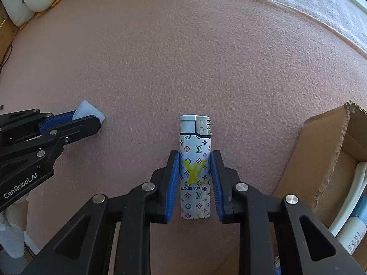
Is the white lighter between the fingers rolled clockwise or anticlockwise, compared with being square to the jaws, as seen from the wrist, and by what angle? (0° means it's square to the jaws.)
0°.
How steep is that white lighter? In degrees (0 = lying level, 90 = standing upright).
5°.
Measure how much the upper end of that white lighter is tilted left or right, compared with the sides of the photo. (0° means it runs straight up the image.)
0°.
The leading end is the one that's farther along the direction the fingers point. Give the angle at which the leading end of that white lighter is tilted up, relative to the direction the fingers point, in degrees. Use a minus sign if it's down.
67
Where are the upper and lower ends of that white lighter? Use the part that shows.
x=195, y=114 and x=194, y=219
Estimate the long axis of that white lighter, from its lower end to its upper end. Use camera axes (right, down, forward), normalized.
(0.01, -1.00, -0.01)
